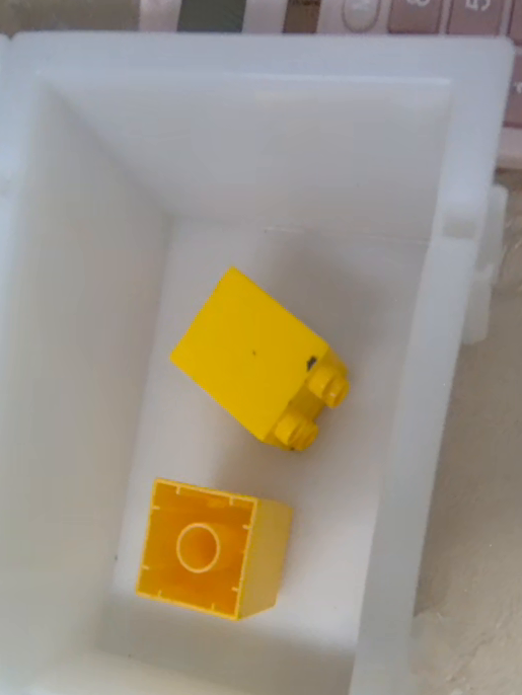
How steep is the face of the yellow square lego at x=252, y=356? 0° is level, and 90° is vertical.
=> 1°
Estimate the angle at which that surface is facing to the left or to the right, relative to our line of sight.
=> to the left by 19°
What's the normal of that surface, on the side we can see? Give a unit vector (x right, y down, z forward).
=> (-0.31, -0.23, -0.92)
